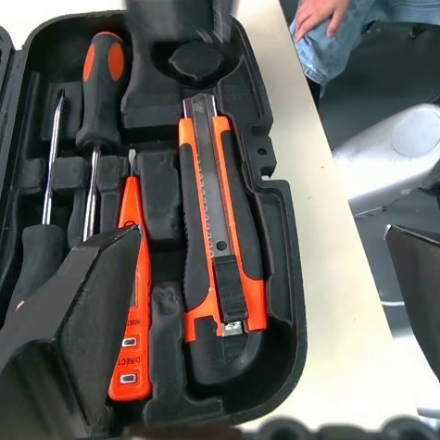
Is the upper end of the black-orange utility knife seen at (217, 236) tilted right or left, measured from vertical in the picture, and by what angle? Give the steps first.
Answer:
Ends: upper (204, 93); lower (231, 383)
Result: Left by 5°.
